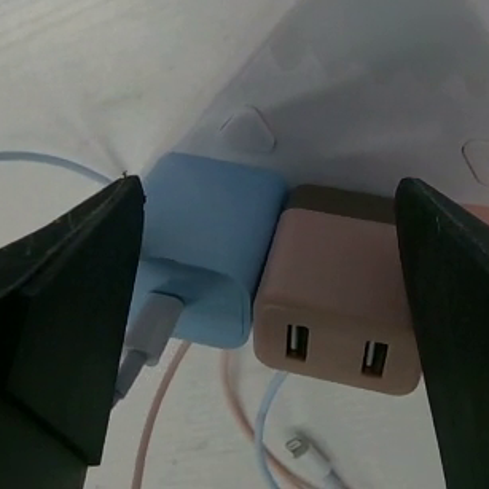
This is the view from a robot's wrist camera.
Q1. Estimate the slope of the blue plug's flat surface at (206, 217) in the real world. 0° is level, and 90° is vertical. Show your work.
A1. Normal (right, down, forward): x=0.08, y=-0.70, z=-0.71
Up: x=-0.25, y=0.48, z=-0.84
Result: 77 degrees.

